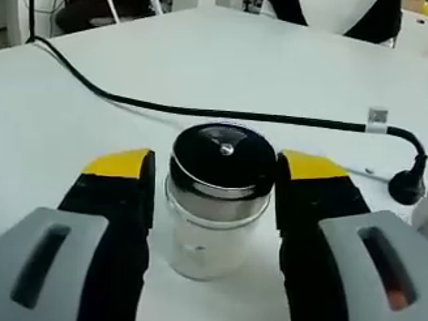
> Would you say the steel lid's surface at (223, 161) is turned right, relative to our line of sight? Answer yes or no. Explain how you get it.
Normal (right, down, forward): (0.12, -0.68, -0.72)
Result: Yes.
